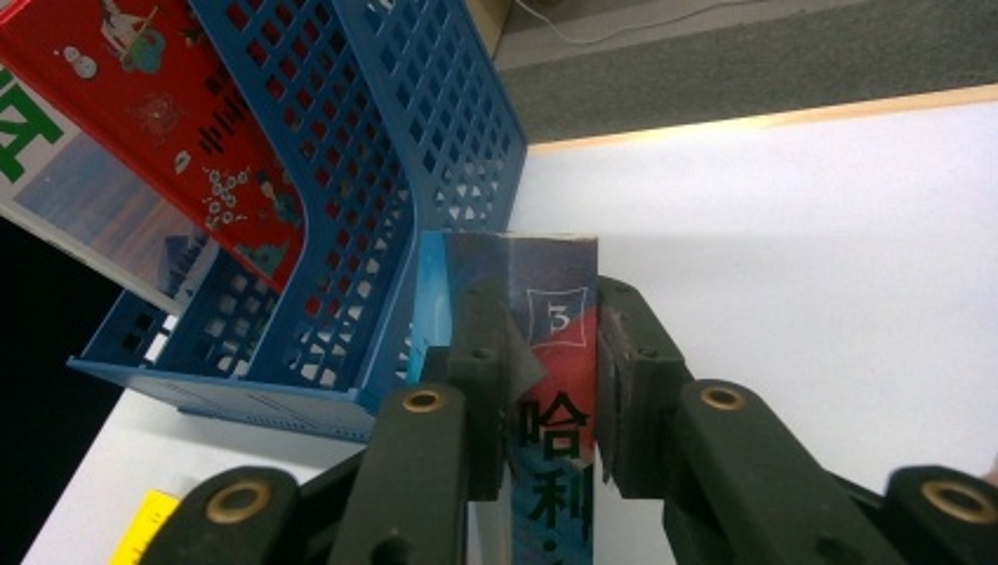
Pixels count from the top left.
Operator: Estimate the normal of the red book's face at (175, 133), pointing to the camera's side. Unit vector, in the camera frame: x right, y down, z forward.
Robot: [0.91, 0.15, -0.39]
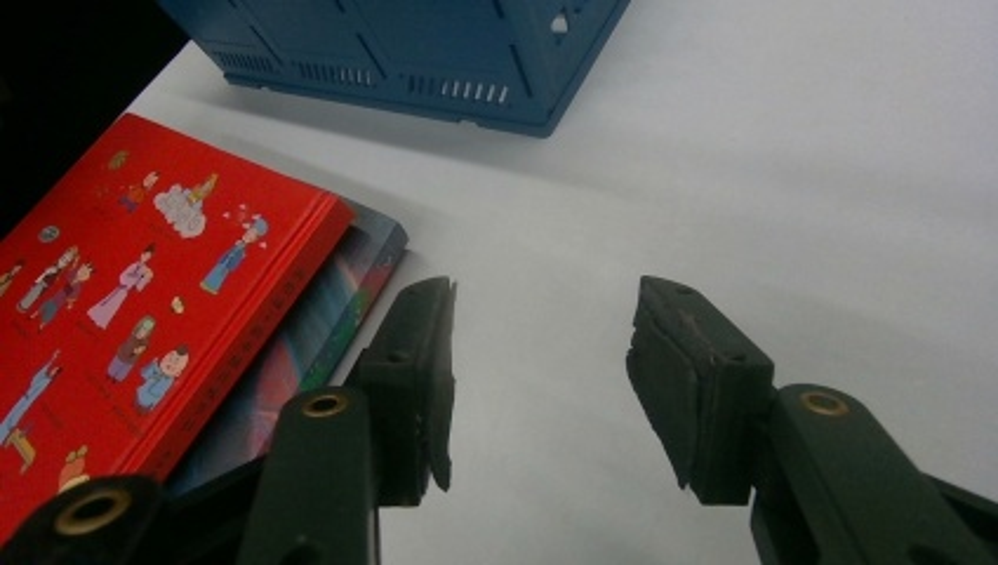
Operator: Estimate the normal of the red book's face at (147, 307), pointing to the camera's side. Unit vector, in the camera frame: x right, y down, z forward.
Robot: [-0.31, -0.45, -0.84]
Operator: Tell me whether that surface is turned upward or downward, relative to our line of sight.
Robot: Up
